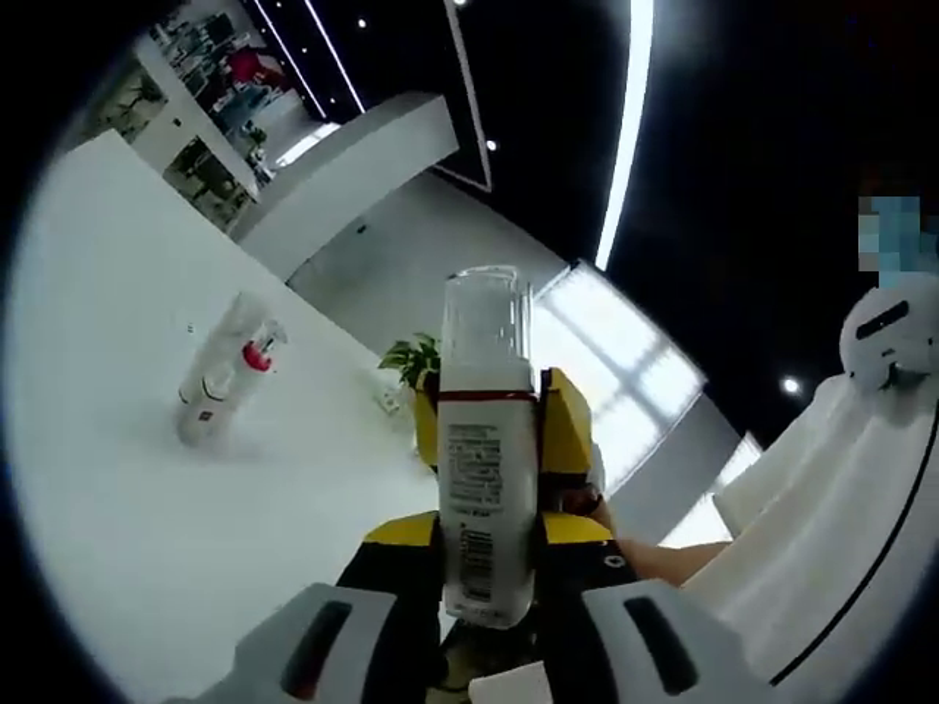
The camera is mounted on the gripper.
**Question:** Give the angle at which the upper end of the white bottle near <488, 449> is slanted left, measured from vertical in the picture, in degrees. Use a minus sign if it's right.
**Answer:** 0

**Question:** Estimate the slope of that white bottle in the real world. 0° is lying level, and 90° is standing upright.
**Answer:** 42 degrees.

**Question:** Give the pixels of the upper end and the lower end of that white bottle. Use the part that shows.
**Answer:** <489, 266> and <486, 630>

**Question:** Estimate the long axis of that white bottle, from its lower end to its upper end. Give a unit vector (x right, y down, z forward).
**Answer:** (0.01, -0.98, 0.20)

